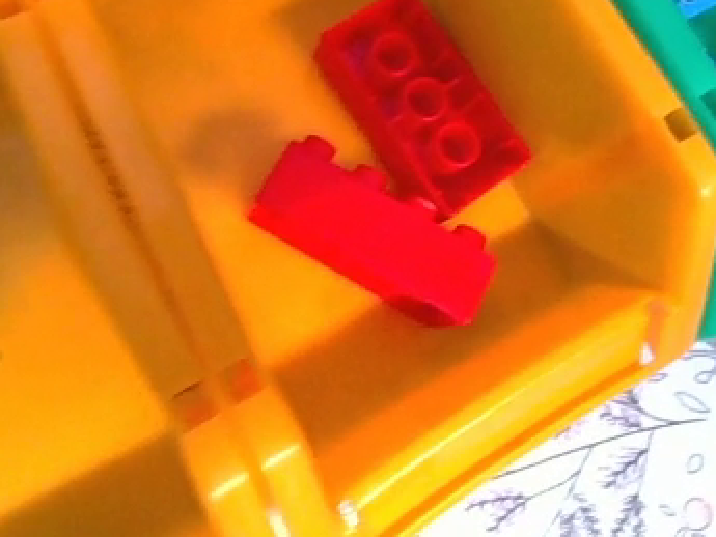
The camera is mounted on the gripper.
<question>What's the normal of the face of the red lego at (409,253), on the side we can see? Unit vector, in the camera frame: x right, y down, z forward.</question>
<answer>(0.22, 0.04, -0.98)</answer>
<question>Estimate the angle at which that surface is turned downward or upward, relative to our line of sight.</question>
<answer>Down by 1 degree.</answer>
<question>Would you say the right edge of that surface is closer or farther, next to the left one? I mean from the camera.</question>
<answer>Farther.</answer>
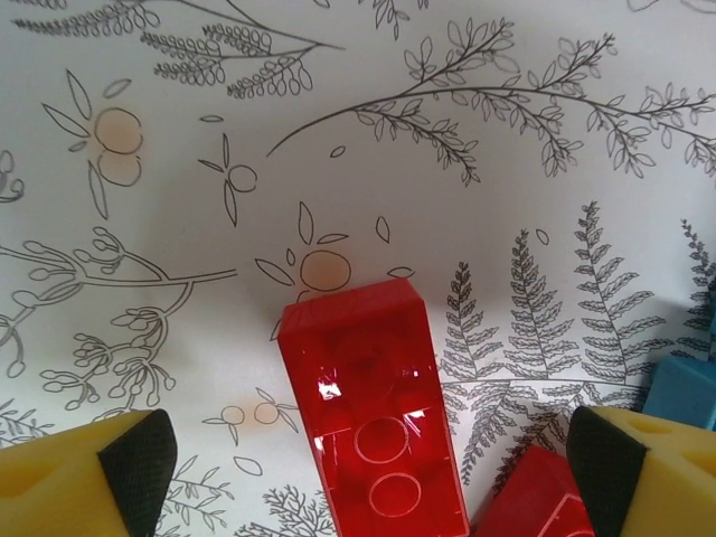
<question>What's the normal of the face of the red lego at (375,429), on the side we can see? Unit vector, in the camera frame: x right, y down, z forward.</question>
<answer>(0.12, 0.21, -0.97)</answer>
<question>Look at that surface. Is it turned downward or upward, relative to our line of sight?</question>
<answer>Down.</answer>
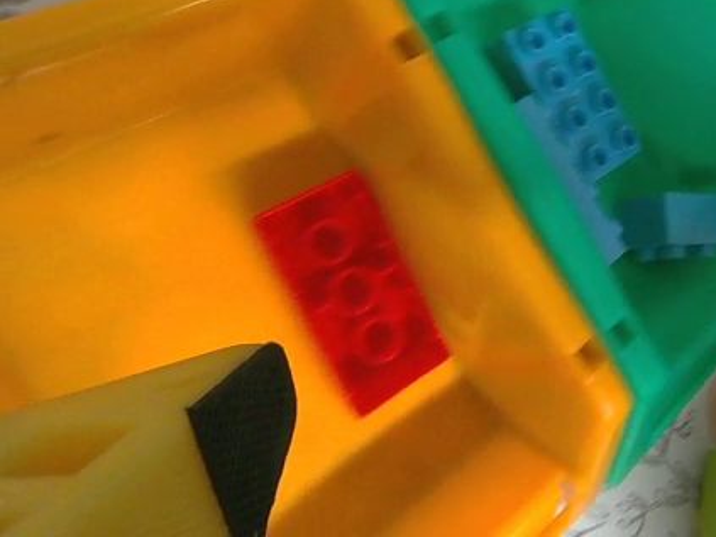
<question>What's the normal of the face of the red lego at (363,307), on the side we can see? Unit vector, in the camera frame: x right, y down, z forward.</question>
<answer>(0.18, -0.07, -0.98)</answer>
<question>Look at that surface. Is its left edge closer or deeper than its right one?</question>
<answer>Closer.</answer>
